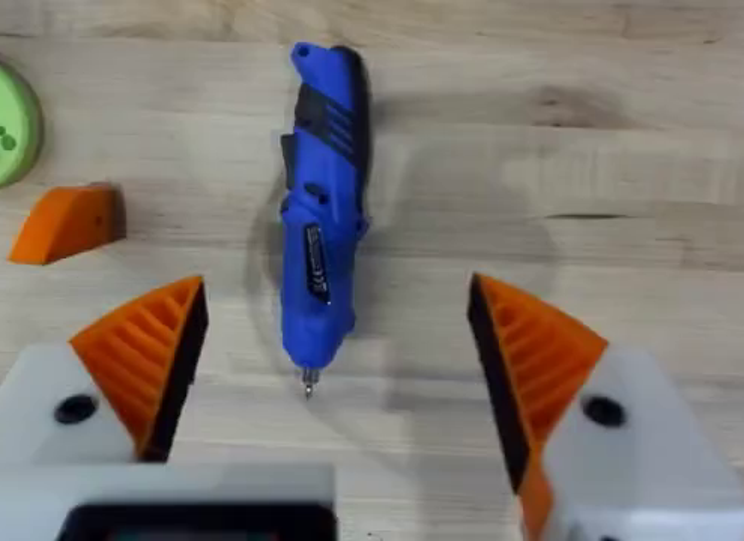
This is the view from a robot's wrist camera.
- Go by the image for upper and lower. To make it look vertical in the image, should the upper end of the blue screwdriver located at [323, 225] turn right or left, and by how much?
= Turn it left by 4 deg
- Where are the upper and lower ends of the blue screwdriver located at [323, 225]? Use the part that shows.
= [334, 45] and [312, 399]
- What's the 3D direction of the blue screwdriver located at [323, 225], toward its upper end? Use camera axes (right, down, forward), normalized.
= [0.07, -0.99, -0.12]
